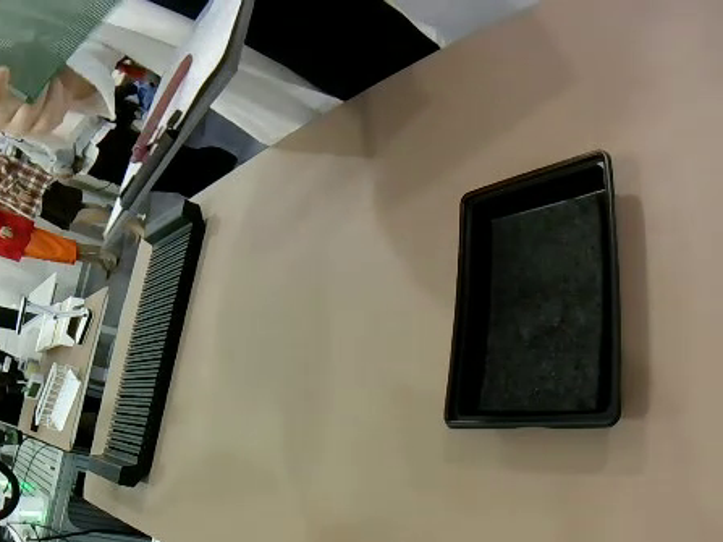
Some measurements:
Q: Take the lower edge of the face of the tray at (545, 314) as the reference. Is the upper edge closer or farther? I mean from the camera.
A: farther
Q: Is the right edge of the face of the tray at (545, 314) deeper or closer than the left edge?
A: closer
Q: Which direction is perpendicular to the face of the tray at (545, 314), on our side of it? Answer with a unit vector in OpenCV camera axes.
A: [-0.71, -0.36, -0.61]
